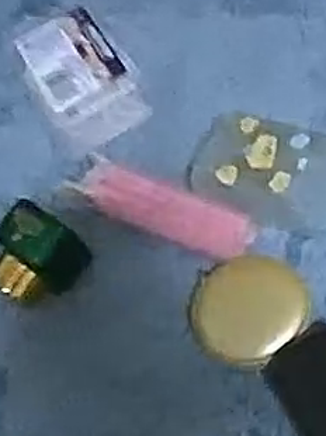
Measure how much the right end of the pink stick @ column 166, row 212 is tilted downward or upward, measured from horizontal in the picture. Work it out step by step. Ends: right column 253, row 248; left column 78, row 175
Result: 23 degrees downward.
